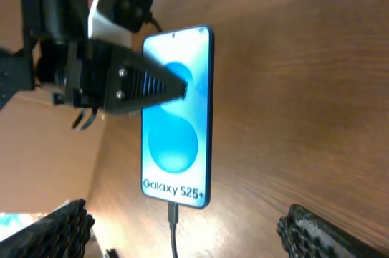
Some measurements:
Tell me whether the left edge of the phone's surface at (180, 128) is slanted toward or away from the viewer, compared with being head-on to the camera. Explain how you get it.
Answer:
Normal (right, down, forward): x=-0.48, y=0.03, z=-0.88
Result: away from the viewer
